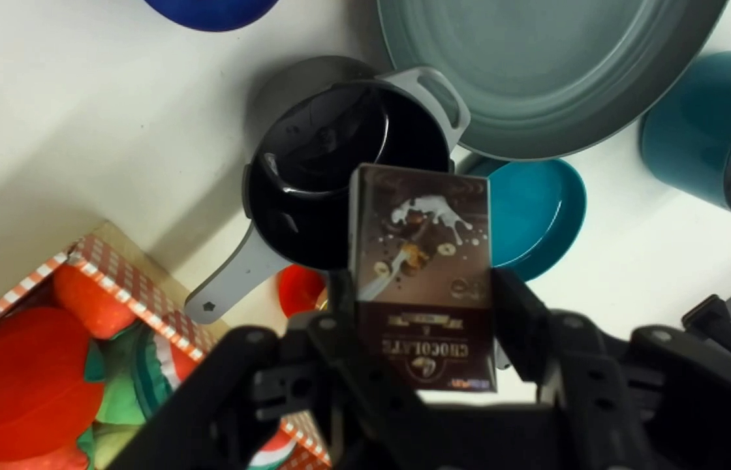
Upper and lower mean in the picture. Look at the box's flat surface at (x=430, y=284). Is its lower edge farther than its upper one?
no
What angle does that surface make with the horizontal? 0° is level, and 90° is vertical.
41°
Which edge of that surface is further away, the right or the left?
the right edge
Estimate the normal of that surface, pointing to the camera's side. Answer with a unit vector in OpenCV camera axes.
(0.23, -0.26, -0.94)
